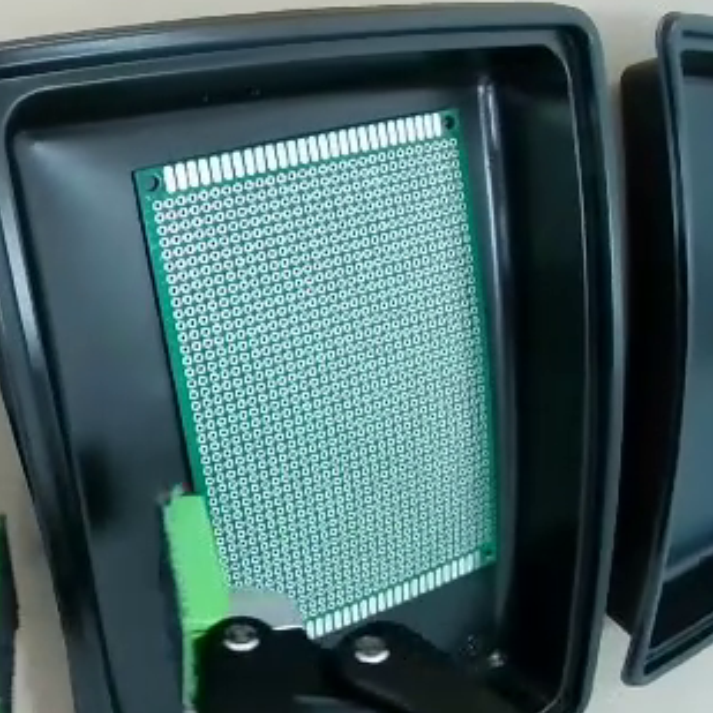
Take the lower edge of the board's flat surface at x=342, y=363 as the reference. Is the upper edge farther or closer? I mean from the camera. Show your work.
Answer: Normal (right, down, forward): [0.51, 0.20, -0.84]
Result: Closer.
